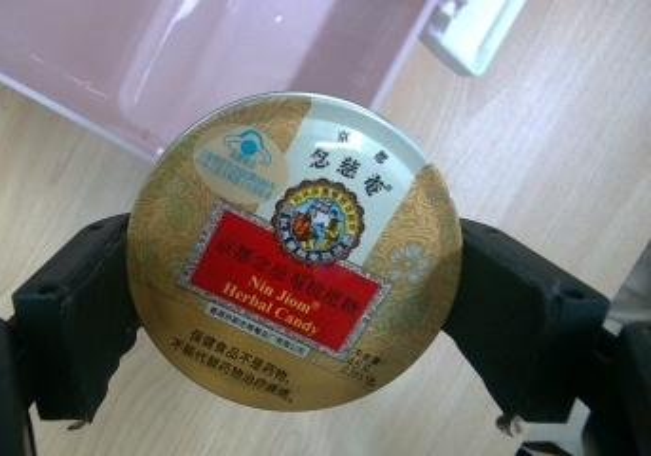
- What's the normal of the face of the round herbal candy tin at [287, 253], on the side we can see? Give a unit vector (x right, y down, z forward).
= x=0.15, y=0.26, z=-0.95
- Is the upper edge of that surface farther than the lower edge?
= No
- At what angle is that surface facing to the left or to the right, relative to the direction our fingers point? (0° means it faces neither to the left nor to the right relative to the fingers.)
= Left by 2 degrees
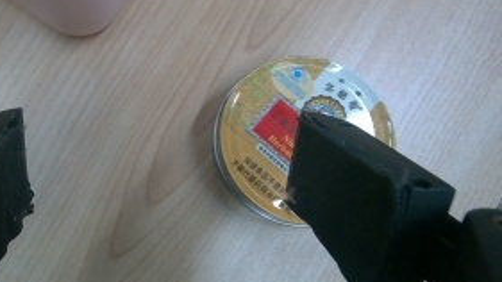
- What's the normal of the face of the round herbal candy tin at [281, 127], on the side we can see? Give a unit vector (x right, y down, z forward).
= x=0.24, y=-0.15, z=-0.96
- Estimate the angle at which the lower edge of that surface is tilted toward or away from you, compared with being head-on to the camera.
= Toward by 11 degrees
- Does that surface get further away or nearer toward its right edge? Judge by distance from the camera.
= Further away
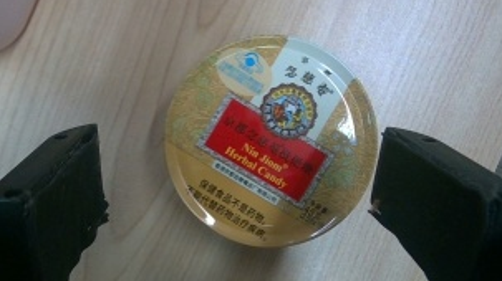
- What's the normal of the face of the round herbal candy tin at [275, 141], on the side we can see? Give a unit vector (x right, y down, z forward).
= x=0.09, y=0.02, z=-1.00
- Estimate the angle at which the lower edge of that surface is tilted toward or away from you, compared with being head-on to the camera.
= Away by 1 degree
